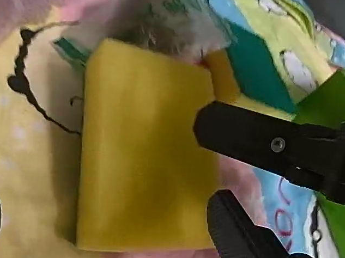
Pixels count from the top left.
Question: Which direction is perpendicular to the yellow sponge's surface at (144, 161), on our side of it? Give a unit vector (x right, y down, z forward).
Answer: (0.54, -0.24, -0.81)

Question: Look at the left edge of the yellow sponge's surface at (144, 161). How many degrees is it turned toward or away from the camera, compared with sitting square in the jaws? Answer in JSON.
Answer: {"direction": "toward", "degrees": 20}

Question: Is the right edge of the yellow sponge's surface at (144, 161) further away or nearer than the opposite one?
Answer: Further away

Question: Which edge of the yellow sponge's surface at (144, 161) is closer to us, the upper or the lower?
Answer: The lower edge

